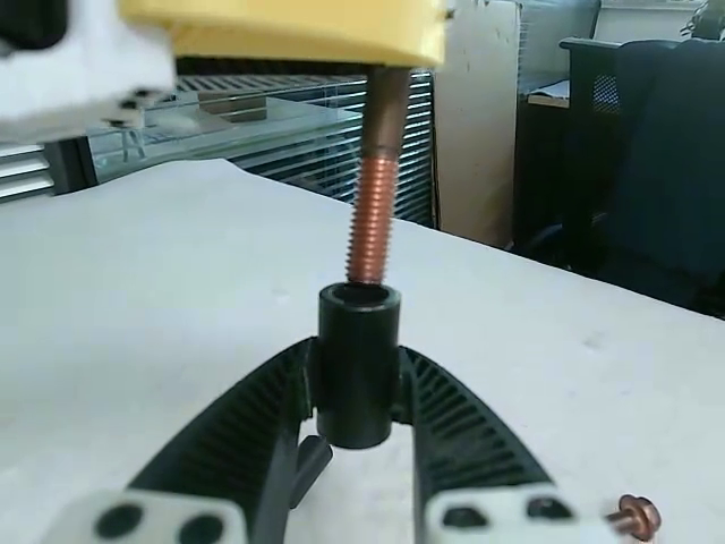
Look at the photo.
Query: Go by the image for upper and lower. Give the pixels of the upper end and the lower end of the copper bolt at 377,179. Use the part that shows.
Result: 389,67 and 366,283
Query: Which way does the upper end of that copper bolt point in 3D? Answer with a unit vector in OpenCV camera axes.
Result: [0.09, -0.91, -0.41]
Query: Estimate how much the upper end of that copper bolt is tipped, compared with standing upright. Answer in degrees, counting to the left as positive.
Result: -6
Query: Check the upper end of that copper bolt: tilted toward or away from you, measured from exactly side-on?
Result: Toward.
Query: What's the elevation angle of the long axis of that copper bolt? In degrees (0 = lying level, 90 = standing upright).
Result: 83 degrees.
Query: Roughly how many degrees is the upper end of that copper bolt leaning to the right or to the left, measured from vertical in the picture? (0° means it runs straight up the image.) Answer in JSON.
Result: {"direction": "right", "degrees": 6}
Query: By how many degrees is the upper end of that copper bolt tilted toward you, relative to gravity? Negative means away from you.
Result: -4
